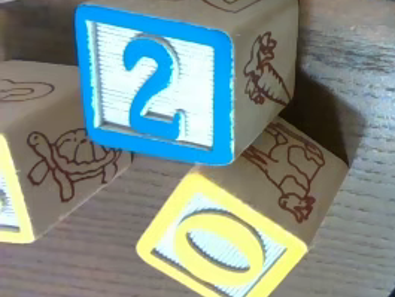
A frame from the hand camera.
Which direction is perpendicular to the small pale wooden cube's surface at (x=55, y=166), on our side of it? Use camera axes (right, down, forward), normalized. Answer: [0.86, 0.12, -0.50]
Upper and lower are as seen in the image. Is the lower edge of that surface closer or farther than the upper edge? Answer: farther
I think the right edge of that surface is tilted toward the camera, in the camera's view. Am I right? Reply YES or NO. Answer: NO
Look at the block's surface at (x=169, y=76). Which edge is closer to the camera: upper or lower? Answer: upper
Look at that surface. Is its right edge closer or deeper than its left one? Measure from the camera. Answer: closer
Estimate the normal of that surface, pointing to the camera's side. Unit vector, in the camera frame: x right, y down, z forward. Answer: [-0.50, 0.49, -0.72]
